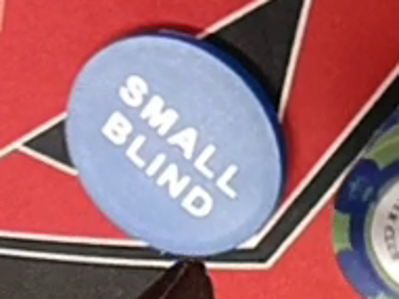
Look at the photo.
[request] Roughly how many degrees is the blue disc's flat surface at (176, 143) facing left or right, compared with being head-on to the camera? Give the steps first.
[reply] Normal (right, down, forward): x=-0.38, y=0.35, z=-0.86
Result: 26 deg left.
